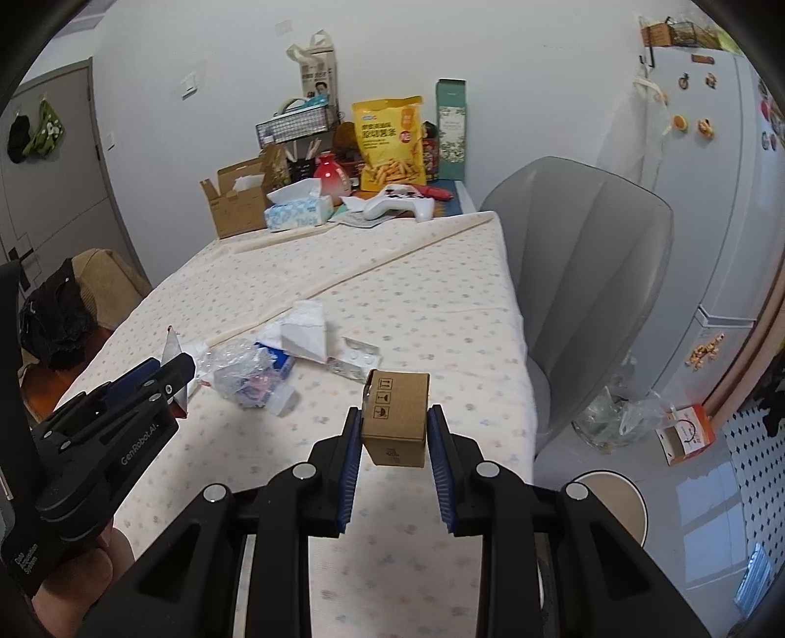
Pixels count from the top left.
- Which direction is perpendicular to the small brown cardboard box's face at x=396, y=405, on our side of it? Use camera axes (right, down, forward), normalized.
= [-0.01, -0.64, -0.77]
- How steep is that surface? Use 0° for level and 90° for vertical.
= 12 deg
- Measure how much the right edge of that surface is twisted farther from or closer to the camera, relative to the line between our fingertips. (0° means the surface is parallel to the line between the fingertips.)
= closer to the camera by 1 deg
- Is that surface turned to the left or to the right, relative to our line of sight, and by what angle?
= 0 deg
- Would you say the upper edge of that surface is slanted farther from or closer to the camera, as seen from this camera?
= farther from the camera
